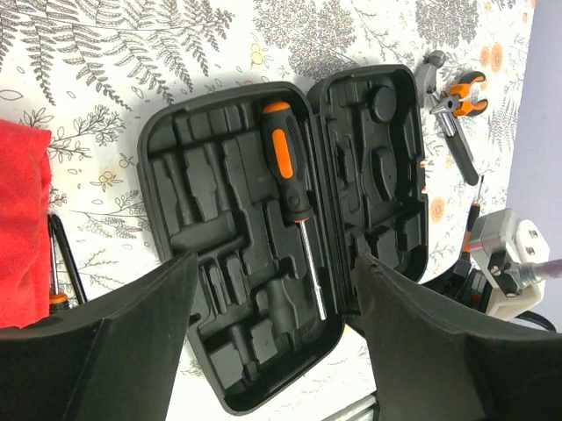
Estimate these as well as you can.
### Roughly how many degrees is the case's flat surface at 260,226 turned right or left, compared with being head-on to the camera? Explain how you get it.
Normal (right, down, forward): x=0.62, y=0.13, z=-0.77
Result: Right by 36 deg.

